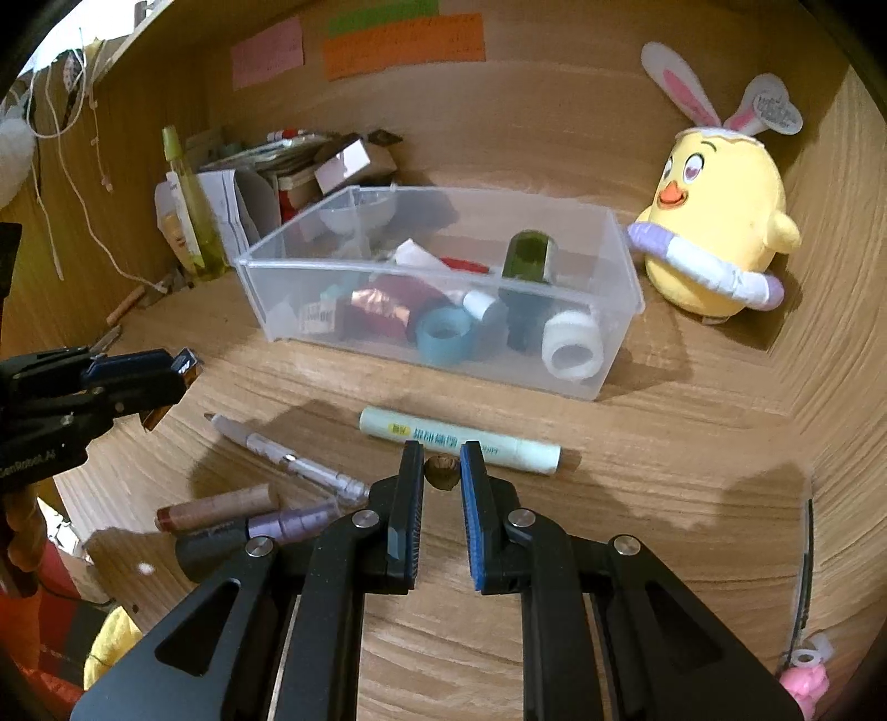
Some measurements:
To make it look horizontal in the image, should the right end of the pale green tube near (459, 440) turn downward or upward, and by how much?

Turn it 12° up.

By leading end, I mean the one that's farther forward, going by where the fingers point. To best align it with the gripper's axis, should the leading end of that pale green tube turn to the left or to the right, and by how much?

Turn it 73° right.

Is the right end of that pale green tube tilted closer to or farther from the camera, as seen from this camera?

Closer.

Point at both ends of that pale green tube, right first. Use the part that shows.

(559, 460) and (360, 416)

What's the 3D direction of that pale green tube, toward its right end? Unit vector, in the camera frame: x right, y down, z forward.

(0.96, 0.17, -0.24)

